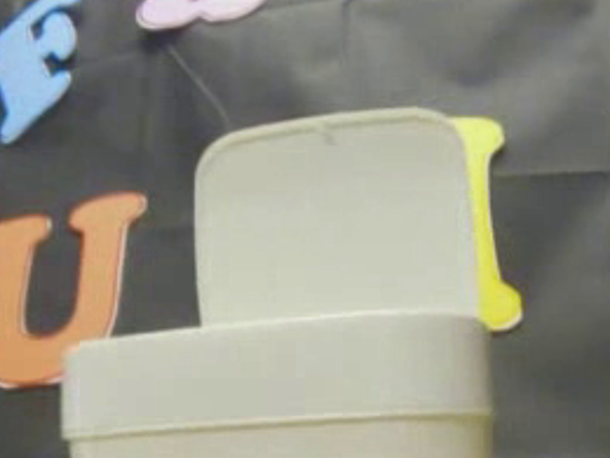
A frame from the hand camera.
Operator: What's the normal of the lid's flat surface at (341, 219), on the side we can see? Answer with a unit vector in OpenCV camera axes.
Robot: (-0.28, -0.25, -0.93)
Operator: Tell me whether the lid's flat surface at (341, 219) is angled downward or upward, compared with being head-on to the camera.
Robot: up
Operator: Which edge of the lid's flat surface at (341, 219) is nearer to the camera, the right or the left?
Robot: right
